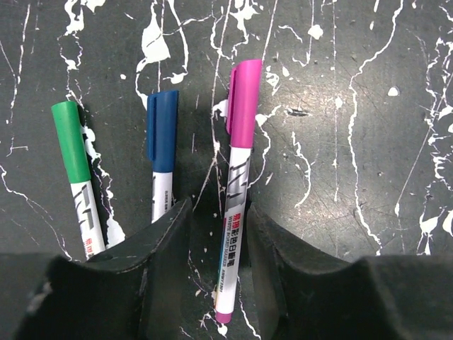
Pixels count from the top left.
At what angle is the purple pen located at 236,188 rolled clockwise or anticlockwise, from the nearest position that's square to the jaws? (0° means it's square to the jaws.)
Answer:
5° clockwise.
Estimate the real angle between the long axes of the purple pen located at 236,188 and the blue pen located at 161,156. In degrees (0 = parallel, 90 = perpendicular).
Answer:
3°.
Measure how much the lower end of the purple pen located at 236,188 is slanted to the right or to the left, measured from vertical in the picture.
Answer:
4° left.
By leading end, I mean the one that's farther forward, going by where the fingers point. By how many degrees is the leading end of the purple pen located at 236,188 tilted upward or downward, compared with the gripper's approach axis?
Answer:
50° up.
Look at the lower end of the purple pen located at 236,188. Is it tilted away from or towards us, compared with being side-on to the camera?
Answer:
Away.
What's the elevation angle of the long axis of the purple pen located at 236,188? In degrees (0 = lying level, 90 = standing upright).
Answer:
0°.
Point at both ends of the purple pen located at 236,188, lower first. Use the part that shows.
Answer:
225,324 and 245,58
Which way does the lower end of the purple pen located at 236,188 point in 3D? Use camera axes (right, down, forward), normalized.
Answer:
x=-0.07, y=0.98, z=0.17
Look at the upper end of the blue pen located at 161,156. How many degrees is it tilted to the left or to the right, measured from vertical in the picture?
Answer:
0°.
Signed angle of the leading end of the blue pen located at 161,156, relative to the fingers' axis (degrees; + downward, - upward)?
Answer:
-54
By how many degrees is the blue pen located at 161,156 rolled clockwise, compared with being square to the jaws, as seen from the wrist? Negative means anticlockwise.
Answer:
3
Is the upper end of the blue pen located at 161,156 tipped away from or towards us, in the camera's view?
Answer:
Towards.
